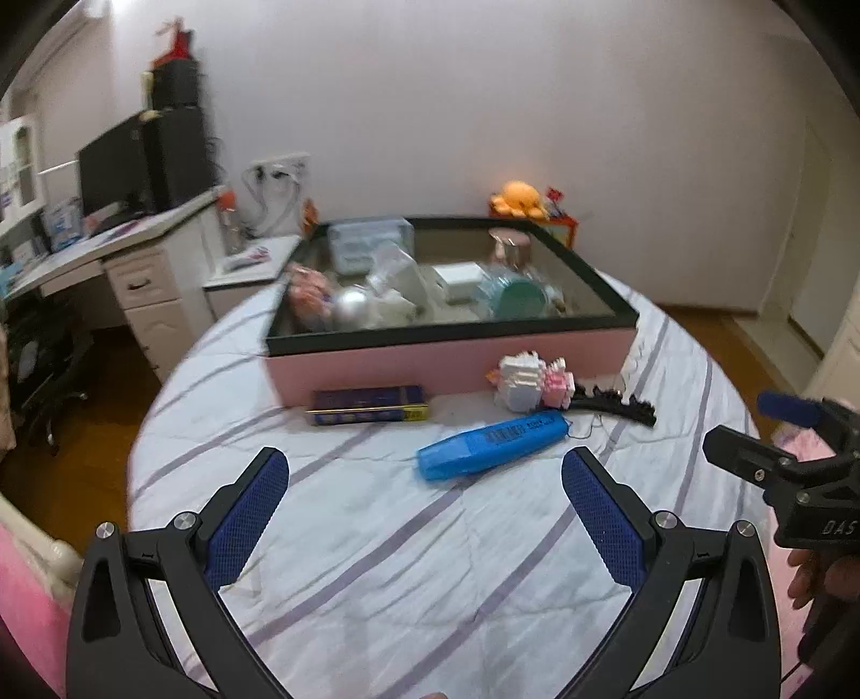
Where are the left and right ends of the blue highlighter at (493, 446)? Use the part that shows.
(418, 467) and (566, 420)
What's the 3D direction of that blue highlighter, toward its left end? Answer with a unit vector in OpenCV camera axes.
[-0.94, 0.16, -0.31]
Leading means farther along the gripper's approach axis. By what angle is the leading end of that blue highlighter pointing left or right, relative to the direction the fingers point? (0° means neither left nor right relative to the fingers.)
72° right.
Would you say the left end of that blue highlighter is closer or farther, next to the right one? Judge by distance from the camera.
Closer.
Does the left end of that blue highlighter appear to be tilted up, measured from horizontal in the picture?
No.
